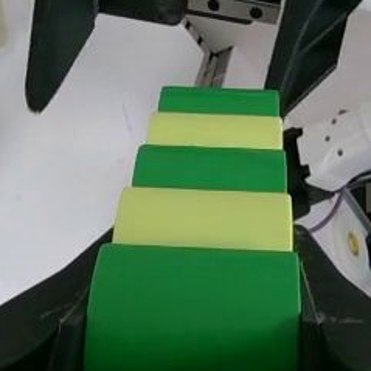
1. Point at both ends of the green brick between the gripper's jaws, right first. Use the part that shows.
x=287, y=172 and x=133, y=165
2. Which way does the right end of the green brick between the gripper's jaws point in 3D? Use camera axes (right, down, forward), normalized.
[0.99, 0.05, -0.14]
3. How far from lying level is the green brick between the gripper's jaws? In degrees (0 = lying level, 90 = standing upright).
57 degrees.
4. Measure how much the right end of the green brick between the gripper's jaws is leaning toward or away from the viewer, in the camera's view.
Toward the viewer by 6 degrees.
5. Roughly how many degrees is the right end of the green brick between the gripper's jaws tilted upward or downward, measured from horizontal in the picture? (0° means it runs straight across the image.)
Downward by 3 degrees.
